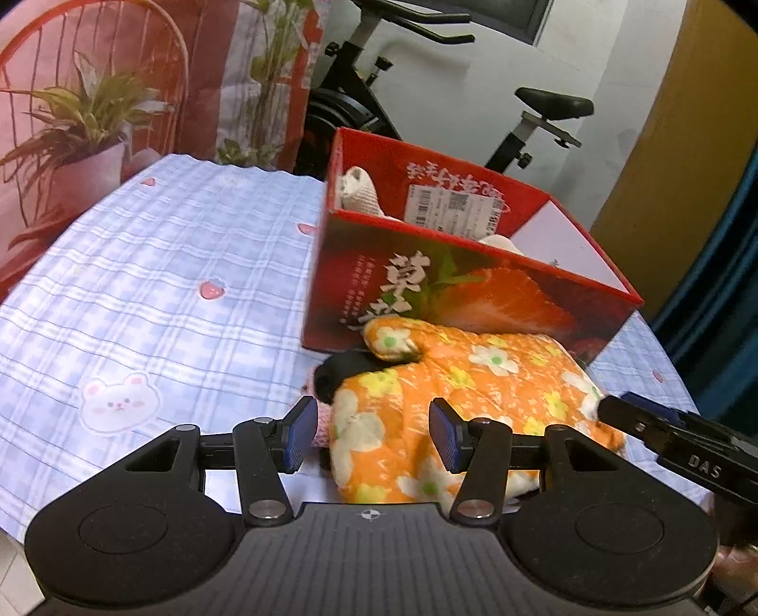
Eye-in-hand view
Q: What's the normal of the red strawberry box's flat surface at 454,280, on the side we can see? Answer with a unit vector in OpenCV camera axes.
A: (0.05, 0.66, -0.75)
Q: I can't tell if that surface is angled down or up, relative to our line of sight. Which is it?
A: down
